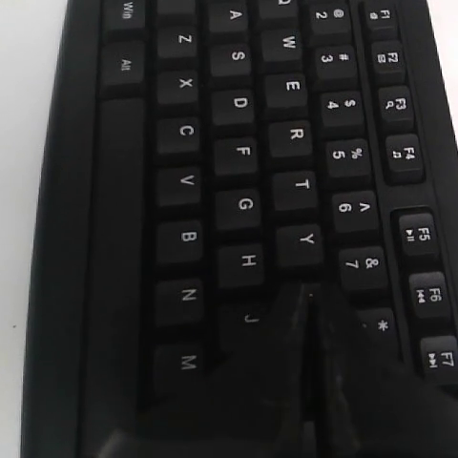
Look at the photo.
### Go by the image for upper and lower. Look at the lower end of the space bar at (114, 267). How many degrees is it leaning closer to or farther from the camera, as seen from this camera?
15 degrees closer

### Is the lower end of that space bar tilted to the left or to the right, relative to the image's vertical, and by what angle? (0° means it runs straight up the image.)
1 degree left

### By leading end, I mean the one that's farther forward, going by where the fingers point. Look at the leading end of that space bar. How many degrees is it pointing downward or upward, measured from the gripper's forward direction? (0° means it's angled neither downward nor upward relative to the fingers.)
50 degrees up

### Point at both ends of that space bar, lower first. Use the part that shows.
(110, 453) and (118, 97)

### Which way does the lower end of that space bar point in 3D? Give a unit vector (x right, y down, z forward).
(0.06, 0.95, -0.30)

